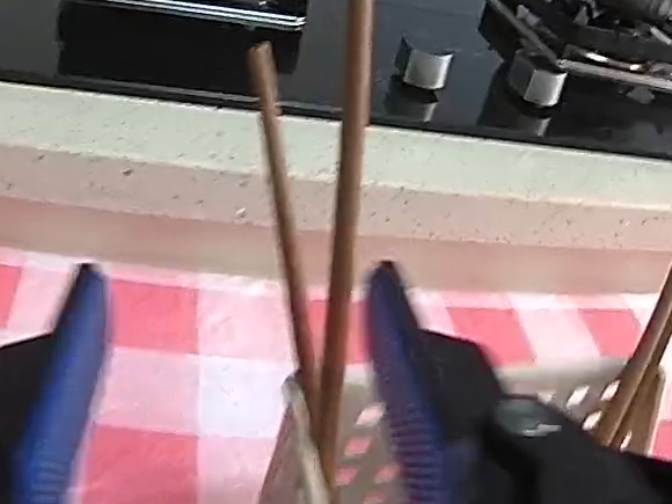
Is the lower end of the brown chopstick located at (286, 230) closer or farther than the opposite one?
Farther
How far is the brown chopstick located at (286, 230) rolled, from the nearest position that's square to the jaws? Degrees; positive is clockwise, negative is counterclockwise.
-9
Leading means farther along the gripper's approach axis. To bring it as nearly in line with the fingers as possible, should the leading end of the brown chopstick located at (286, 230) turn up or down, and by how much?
Turn it 73 deg down
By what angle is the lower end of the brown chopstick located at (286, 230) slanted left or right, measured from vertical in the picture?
8 deg right
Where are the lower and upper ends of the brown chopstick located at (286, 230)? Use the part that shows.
(313, 417) and (257, 43)
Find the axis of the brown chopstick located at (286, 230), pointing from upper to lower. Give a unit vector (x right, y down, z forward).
(0.14, 0.97, 0.19)
